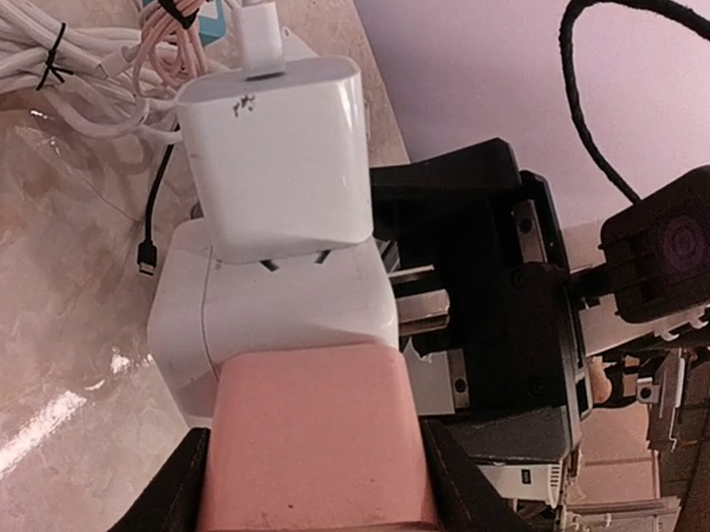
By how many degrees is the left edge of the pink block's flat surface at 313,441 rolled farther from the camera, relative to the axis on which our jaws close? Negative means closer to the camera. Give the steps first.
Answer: Normal (right, down, forward): [-0.05, -0.79, -0.61]
Line between the fingertips: [1.00, -0.03, 0.09]
Result: 5
